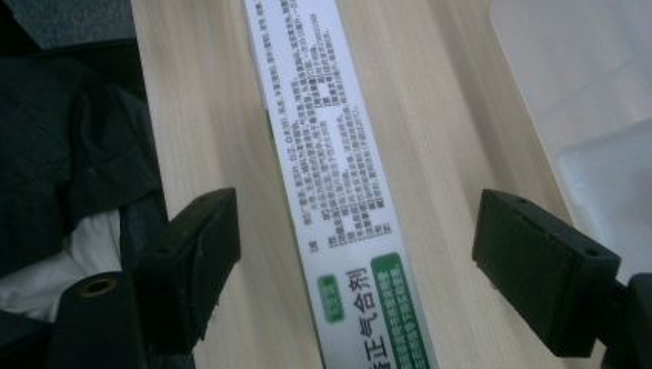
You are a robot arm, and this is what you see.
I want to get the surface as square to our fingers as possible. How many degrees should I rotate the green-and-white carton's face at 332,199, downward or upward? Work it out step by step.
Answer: Normal (right, down, forward): x=0.07, y=-0.18, z=-0.98
Fingers: x=-0.01, y=-0.31, z=0.95
Result: Turn it 28 deg down.
